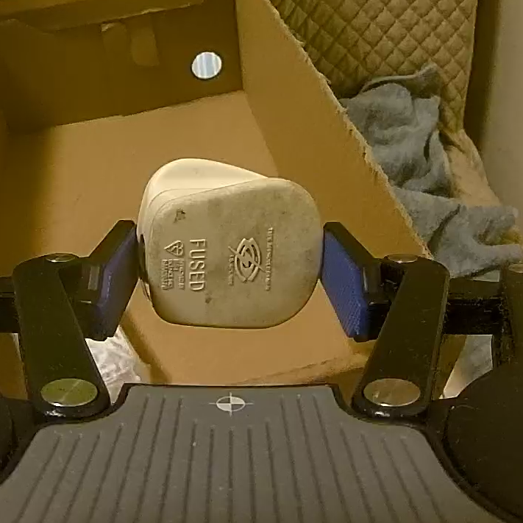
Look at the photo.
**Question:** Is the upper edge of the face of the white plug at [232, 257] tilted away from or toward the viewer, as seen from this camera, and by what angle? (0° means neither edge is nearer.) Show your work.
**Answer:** Normal (right, down, forward): [0.11, 0.06, -0.99]
Result: Toward by 3°

